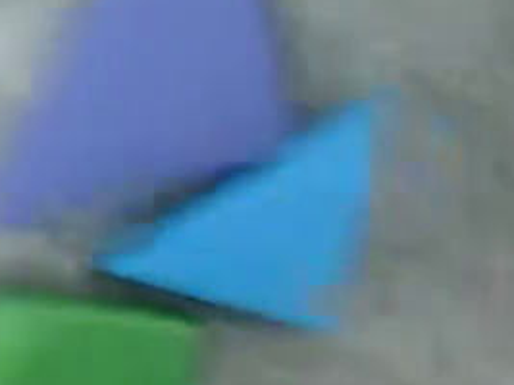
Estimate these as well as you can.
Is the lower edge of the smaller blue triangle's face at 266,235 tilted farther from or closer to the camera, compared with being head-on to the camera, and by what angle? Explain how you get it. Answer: Normal (right, down, forward): [0.24, 0.09, -0.97]
Result: 8 degrees farther.
